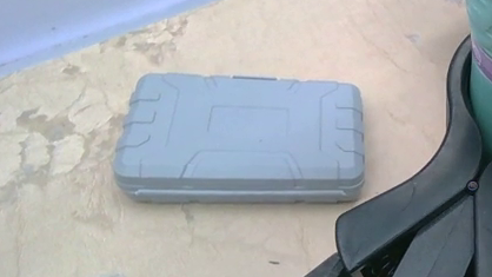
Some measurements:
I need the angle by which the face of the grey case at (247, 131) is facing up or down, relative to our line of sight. up by 39 deg
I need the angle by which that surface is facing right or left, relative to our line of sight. left by 8 deg
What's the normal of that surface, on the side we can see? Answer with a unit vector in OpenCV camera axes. [-0.11, -0.62, -0.78]
